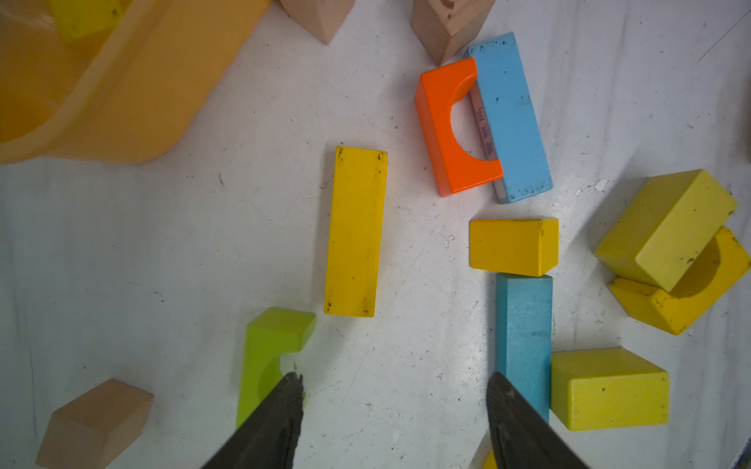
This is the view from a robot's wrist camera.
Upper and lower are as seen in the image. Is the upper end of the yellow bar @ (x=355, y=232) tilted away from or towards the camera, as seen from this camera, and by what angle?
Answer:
5 deg towards
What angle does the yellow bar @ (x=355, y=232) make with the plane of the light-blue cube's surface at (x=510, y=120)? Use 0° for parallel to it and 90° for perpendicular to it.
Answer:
1 deg
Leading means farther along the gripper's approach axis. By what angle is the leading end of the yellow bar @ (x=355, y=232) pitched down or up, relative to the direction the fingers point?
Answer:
67 deg up
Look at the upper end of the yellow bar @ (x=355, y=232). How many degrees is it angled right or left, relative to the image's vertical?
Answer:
5 deg right
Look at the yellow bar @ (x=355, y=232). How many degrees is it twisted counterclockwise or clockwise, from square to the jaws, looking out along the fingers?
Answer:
6 deg clockwise
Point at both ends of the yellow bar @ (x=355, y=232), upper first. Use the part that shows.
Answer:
(x=362, y=149) and (x=348, y=316)
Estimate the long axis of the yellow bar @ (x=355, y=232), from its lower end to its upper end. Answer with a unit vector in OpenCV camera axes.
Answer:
(0.09, -0.99, -0.08)
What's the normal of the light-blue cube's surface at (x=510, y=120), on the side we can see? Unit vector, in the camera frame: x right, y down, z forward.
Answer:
(0.02, 0.07, -1.00)
